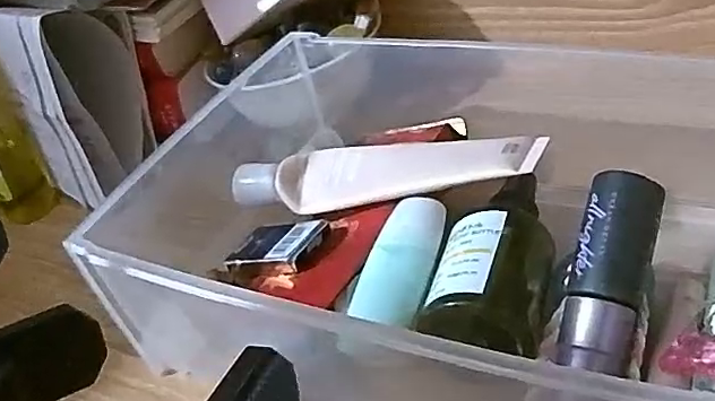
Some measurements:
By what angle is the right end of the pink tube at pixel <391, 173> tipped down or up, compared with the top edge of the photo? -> 8° up
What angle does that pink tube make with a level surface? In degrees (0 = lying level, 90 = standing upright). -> 9°
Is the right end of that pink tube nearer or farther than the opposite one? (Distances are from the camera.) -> nearer
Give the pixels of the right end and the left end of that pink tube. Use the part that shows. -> <551, 151> and <231, 195>
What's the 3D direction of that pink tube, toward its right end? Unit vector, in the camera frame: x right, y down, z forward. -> [0.85, -0.10, -0.52]
